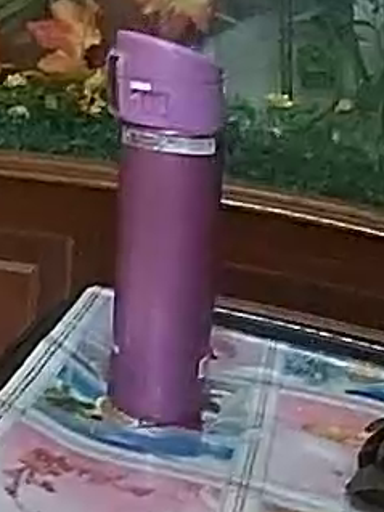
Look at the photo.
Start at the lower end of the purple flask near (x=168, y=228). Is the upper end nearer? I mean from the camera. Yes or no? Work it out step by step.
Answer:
Ends: upper (x=167, y=34); lower (x=154, y=423)
Axis, lower to upper (right, down, forward): x=0.09, y=-0.96, z=-0.26
Result: Yes
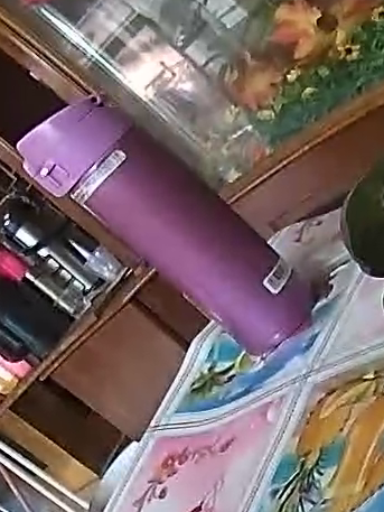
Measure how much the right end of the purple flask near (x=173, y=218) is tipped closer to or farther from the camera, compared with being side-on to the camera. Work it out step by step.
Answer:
Ends: right (x=294, y=336); left (x=50, y=108)
Axis, left to right (right, down, forward): x=0.70, y=0.70, z=0.15
Result: Farther from the camera by 5 deg
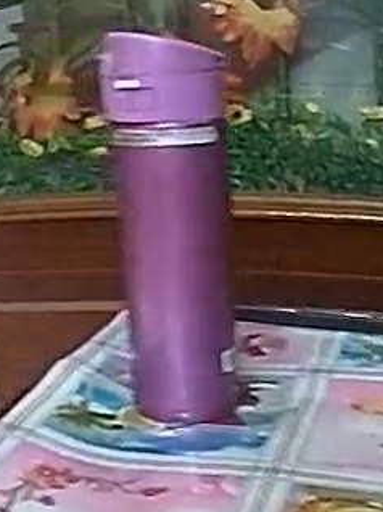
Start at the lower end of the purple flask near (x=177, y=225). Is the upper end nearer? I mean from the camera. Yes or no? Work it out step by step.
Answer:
Ends: upper (x=161, y=27); lower (x=189, y=426)
Axis, lower to upper (right, down, forward): x=-0.05, y=-0.97, z=-0.23
Result: Yes
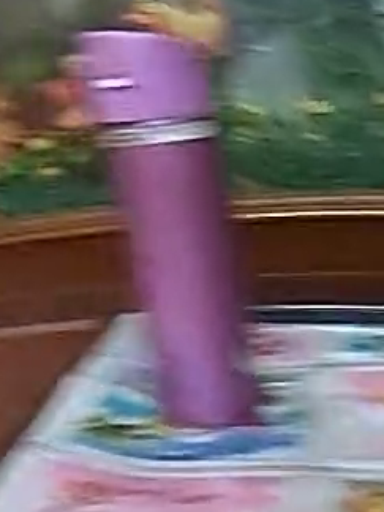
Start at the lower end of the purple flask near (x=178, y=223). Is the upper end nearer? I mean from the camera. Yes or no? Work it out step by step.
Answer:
Ends: upper (x=135, y=24); lower (x=210, y=427)
Axis, lower to upper (right, down, forward): x=-0.13, y=-0.97, z=-0.21
Result: Yes
